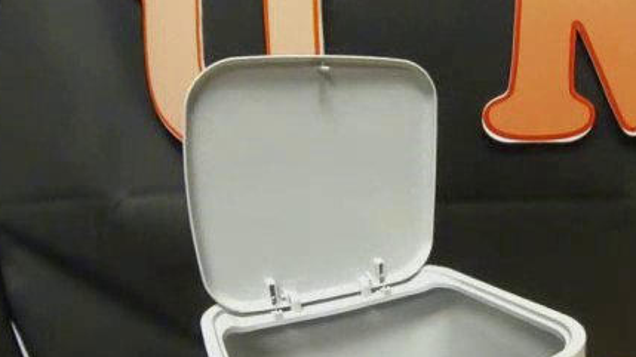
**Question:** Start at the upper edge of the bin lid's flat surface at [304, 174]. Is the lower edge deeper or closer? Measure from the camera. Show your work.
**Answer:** Normal (right, down, forward): (0.35, 0.18, -0.92)
Result: Deeper.

